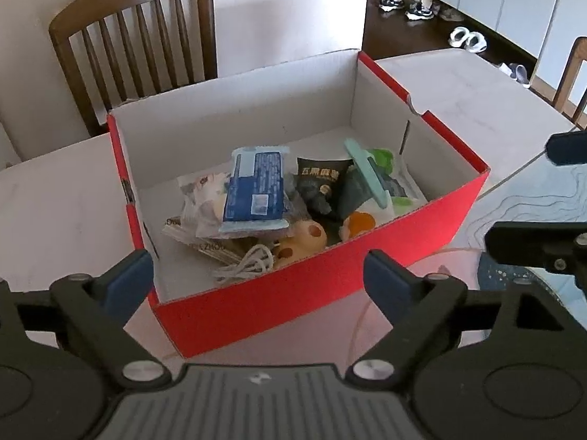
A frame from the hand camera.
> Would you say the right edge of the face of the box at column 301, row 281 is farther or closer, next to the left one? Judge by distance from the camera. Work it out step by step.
Normal (right, down, forward): x=0.43, y=0.76, z=-0.49
Result: Farther
